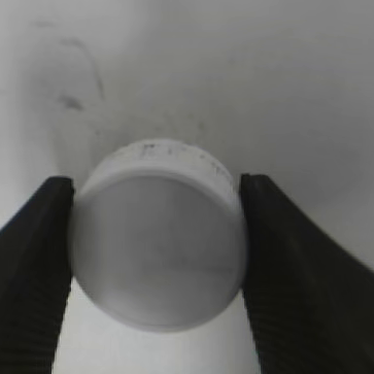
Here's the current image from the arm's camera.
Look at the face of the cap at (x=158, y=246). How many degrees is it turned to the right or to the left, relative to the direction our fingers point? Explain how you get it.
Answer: Normal (right, down, forward): x=-0.06, y=0.30, z=-0.95
Fingers: x=-0.07, y=-0.55, z=0.83
Result: Left by 8 deg
